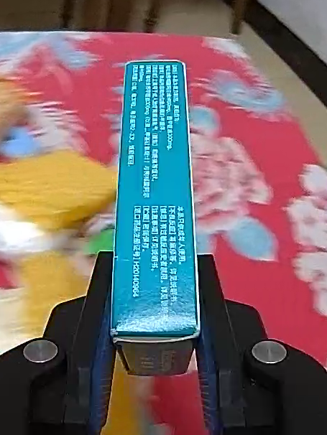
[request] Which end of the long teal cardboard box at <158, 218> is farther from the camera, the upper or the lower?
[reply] Upper
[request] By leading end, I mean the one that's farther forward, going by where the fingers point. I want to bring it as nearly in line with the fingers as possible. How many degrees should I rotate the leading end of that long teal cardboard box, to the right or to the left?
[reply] Turn it 2 deg right
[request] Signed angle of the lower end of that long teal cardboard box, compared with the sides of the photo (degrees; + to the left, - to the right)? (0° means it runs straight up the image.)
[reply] -2
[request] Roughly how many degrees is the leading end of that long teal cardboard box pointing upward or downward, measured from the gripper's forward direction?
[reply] 36 deg up
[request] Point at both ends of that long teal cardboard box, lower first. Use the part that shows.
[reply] <163, 375> and <154, 60>
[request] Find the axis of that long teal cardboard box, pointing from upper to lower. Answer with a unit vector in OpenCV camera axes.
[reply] x=0.03, y=0.87, z=-0.50
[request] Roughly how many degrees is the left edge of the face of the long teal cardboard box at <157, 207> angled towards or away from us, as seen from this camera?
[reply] 3 deg away
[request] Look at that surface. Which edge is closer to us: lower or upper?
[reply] Lower
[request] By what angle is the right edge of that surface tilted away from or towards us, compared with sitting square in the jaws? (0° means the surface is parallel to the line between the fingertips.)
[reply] 3 deg towards
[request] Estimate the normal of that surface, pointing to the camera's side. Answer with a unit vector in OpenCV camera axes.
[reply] x=-0.04, y=-0.49, z=-0.87
